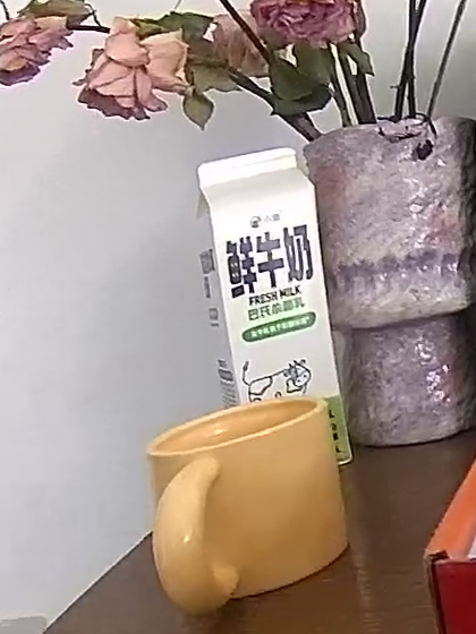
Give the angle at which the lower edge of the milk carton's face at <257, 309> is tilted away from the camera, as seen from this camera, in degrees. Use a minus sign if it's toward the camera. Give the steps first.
Normal (right, down, forward): (0.19, 0.00, -0.98)
Result: -1

